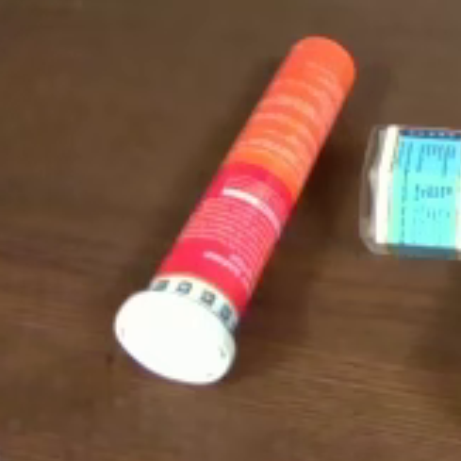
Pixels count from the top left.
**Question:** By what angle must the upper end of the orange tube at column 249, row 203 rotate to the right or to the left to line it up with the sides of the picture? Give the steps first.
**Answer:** Ends: upper column 336, row 44; lower column 156, row 373
Result: turn it left by 29 deg

